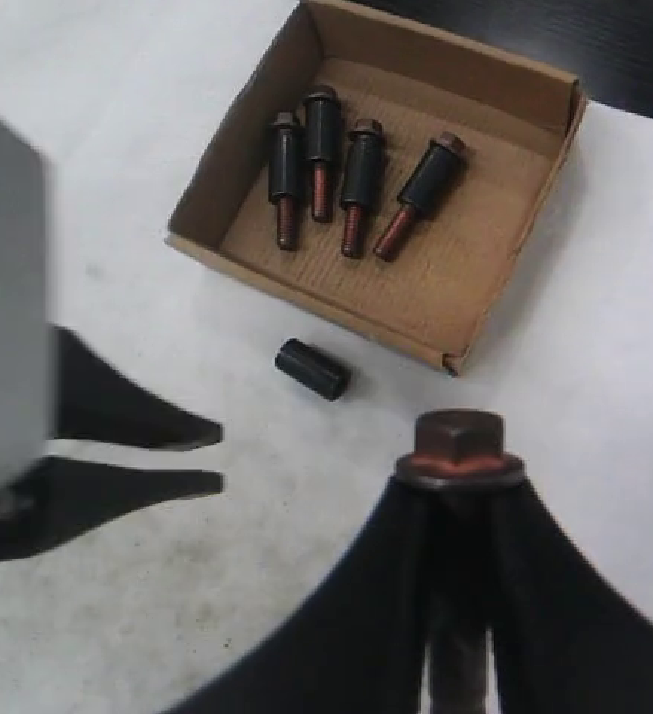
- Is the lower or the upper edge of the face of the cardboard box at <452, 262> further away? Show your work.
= Normal (right, down, forward): (-0.27, -0.22, -0.94)
Result: Upper
